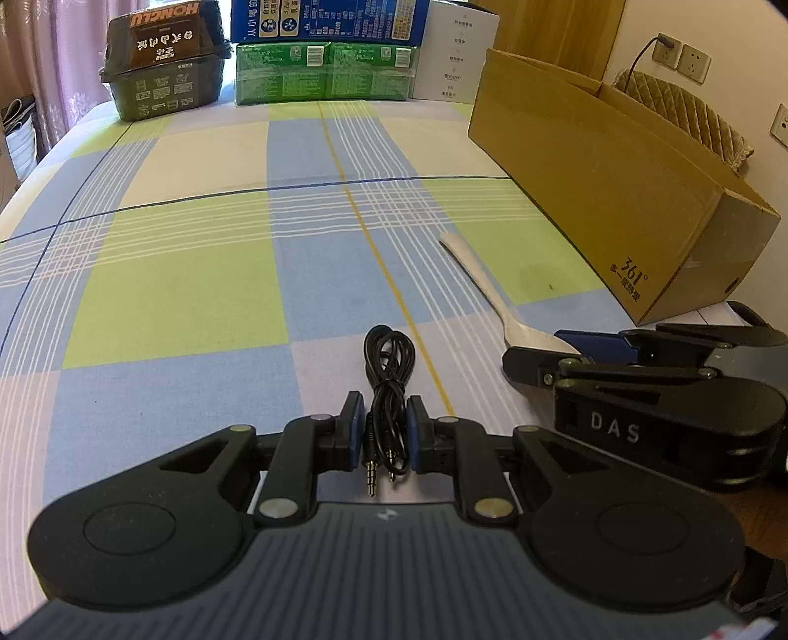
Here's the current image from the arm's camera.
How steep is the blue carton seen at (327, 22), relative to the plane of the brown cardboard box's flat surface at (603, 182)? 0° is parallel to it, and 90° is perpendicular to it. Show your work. Ends: right (424, 30); left (230, 27)
Axis, left to right (right, down, forward): [0.95, -0.14, 0.30]
Other normal: [-0.96, 0.15, -0.25]
Result: 87 degrees
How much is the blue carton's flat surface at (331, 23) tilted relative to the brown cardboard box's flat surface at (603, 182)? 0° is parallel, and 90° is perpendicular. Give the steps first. Normal (right, down, forward): [0.30, 0.74, -0.60]
Other normal: [-0.96, 0.15, -0.25]
Result: 89 degrees
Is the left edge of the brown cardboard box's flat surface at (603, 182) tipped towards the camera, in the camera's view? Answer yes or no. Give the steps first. Normal (right, down, forward): [-0.96, 0.15, -0.25]
Result: no
